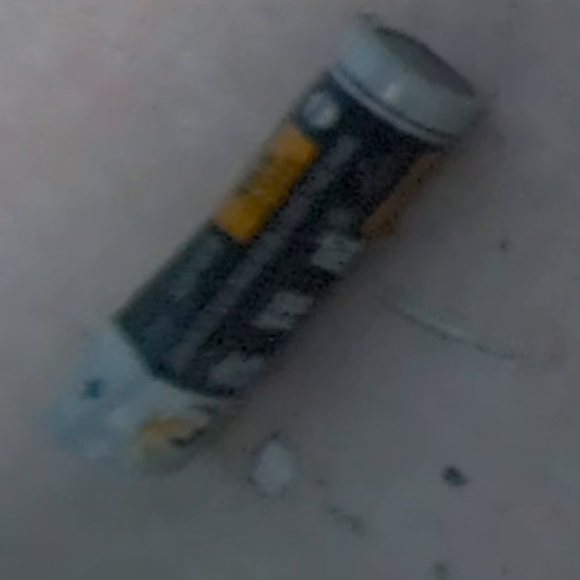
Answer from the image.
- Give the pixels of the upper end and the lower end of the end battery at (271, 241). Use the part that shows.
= (432, 50) and (89, 458)
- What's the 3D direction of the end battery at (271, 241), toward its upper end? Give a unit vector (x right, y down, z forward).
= (0.50, -0.74, -0.46)
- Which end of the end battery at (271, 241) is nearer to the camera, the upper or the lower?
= upper
